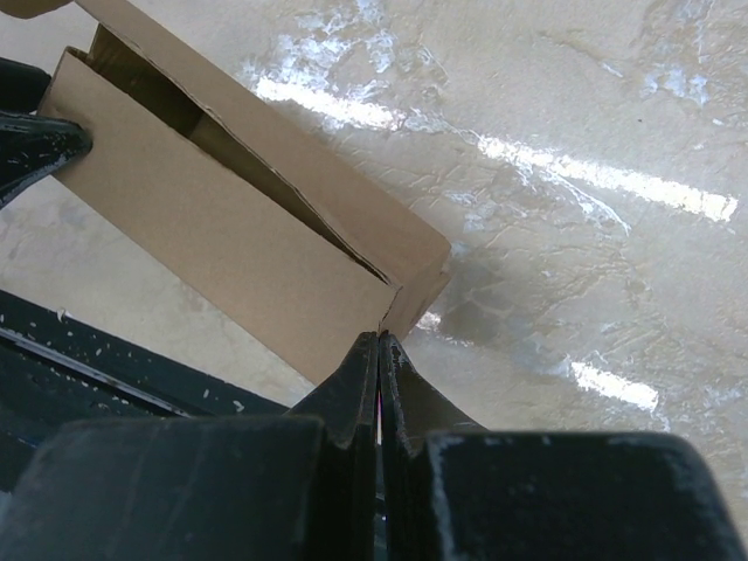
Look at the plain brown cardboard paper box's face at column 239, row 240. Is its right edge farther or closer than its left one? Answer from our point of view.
closer
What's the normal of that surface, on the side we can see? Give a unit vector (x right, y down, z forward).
(-0.32, 0.10, -0.94)
